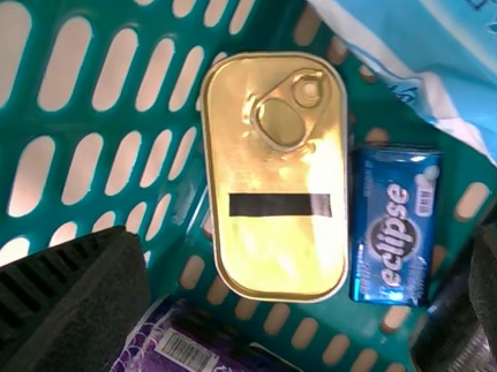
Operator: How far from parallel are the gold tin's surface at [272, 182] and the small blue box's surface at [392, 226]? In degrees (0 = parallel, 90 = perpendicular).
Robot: 2°
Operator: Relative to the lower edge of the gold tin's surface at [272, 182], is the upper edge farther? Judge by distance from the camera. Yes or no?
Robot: No
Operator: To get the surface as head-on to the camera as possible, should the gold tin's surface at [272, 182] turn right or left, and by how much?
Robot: Turn it right by 14°
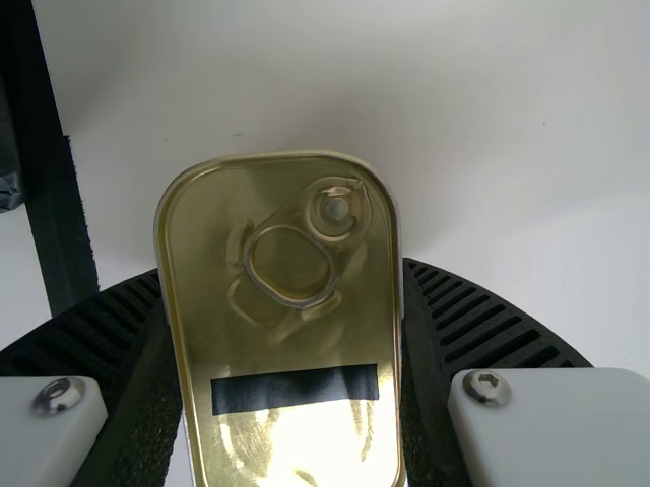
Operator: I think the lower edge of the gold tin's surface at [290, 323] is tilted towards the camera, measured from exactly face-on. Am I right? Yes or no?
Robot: No
